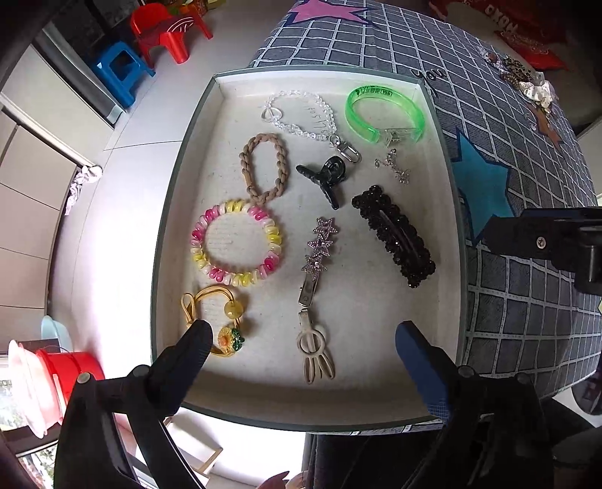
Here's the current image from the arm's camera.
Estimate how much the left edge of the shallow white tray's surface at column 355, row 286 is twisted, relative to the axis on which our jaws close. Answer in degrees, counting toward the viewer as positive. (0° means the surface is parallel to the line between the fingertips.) -3
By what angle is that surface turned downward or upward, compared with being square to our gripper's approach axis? 25° up
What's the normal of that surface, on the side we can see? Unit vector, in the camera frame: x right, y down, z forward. x=-0.05, y=-0.21, z=-0.98
